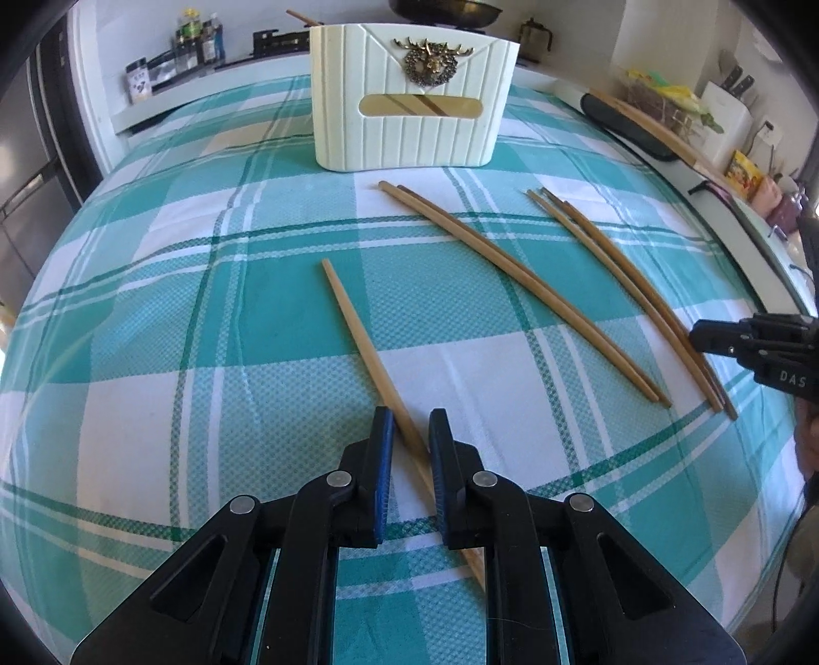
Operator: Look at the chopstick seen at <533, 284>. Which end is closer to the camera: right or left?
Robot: the right end
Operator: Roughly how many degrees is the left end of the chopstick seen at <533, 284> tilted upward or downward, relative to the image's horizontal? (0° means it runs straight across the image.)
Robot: 38° upward
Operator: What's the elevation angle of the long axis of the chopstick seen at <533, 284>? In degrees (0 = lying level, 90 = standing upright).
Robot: 0°
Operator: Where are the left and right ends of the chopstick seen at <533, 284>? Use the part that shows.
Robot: <380, 181> and <667, 408>
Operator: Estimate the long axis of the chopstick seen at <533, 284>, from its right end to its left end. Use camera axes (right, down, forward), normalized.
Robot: x=-0.69, y=-0.64, z=0.34
